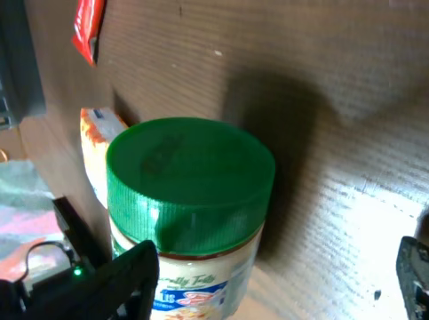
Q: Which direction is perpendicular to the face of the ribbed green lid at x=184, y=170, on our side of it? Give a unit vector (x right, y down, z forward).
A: x=0.06, y=-0.76, z=-0.64
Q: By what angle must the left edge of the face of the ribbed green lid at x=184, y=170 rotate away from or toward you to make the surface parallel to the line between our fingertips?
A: turn it 11 degrees away from me
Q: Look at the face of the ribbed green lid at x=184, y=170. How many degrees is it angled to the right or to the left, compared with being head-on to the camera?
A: 0 degrees
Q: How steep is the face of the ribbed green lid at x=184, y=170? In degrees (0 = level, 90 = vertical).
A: 84 degrees
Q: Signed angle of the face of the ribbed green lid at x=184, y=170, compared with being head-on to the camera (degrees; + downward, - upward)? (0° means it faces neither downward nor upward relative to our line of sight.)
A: -48
